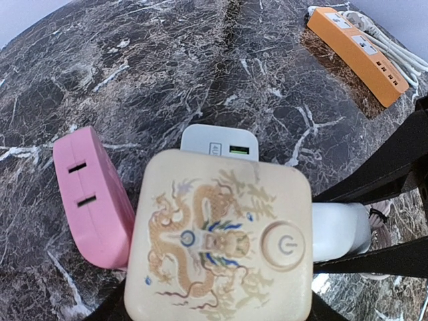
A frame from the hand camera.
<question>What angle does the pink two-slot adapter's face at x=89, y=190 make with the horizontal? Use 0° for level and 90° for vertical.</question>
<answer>9°</answer>
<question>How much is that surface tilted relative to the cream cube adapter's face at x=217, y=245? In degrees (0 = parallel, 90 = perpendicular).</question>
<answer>10°</answer>
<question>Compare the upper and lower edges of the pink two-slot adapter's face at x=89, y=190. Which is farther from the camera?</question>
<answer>upper</answer>
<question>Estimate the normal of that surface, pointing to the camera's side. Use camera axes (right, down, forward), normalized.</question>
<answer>x=0.23, y=-0.47, z=-0.85</answer>
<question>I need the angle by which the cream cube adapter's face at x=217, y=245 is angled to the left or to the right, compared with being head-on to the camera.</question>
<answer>right by 5°</answer>
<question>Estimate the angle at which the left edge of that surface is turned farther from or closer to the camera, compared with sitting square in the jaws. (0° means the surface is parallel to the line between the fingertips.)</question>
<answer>closer by 4°</answer>
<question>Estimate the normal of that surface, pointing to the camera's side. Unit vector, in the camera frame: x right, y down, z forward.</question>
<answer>x=0.08, y=-0.40, z=-0.91</answer>
